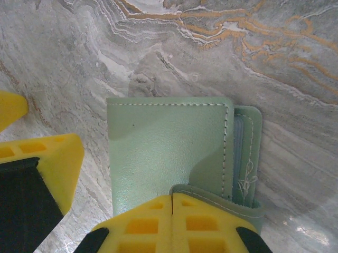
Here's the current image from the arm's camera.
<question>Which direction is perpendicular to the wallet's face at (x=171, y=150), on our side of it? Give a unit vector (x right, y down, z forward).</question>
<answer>x=-0.42, y=0.15, z=-0.89</answer>
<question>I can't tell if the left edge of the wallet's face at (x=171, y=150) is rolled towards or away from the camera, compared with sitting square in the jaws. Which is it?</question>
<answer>Away</answer>
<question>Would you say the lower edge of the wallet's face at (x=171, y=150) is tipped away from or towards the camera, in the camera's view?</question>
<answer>Away</answer>
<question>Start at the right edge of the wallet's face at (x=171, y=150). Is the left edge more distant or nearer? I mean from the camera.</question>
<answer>More distant</answer>
